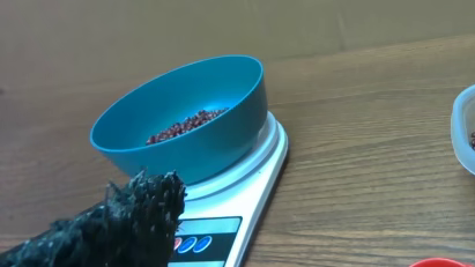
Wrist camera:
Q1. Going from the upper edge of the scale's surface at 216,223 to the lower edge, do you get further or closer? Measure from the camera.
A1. closer

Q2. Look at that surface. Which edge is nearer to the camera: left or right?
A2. right

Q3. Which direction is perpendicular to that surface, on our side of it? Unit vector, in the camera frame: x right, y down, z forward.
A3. x=-0.38, y=-0.71, z=-0.59

